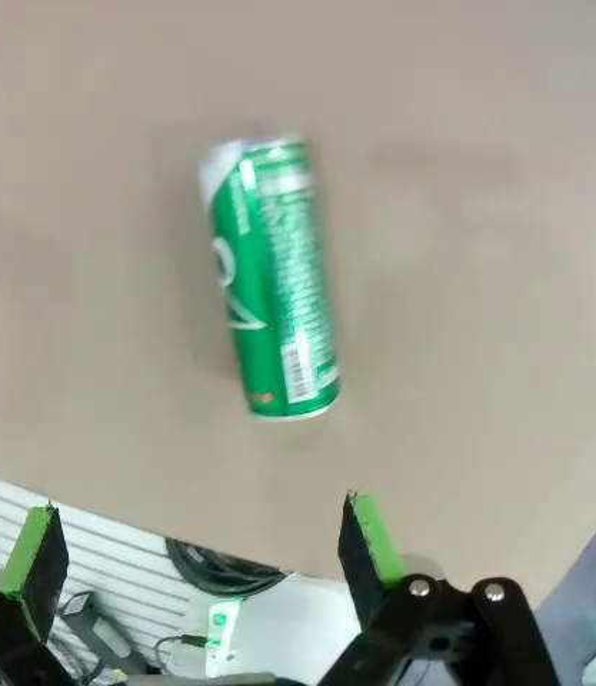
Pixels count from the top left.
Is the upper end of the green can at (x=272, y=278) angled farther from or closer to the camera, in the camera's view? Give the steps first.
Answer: Ends: upper (x=245, y=138); lower (x=295, y=419)
Axis, lower to upper (right, down, forward): x=-0.14, y=-0.94, z=-0.31
Result: closer
